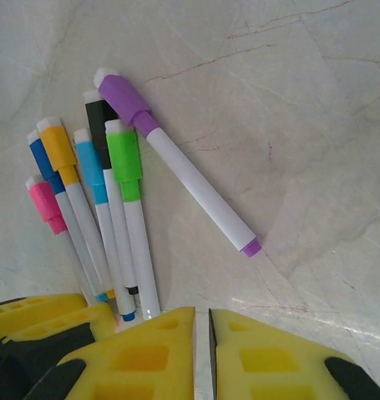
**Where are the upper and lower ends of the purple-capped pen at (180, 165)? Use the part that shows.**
(99, 69) and (255, 254)

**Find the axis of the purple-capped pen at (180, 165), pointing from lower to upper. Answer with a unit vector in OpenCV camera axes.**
[-0.63, -0.76, 0.15]

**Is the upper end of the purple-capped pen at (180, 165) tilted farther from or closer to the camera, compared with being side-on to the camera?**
Farther from the camera

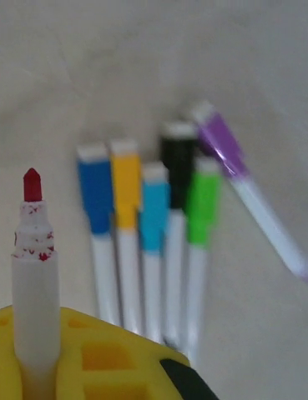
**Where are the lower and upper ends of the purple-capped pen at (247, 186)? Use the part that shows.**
(306, 281) and (195, 102)

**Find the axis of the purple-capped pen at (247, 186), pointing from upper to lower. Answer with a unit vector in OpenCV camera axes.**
[0.50, 0.69, 0.52]

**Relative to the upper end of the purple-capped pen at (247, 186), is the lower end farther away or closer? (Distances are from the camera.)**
Farther away

